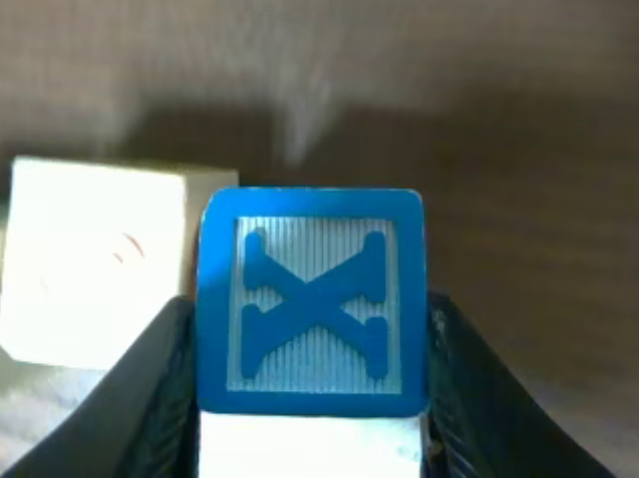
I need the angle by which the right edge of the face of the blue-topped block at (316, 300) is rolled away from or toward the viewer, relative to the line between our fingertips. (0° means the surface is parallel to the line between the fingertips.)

0 degrees

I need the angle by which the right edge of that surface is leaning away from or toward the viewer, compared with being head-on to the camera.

1 degree away from the viewer

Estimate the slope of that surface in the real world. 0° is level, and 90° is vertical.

19 degrees

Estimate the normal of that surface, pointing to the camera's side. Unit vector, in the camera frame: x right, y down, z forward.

(0.02, -0.15, -0.99)

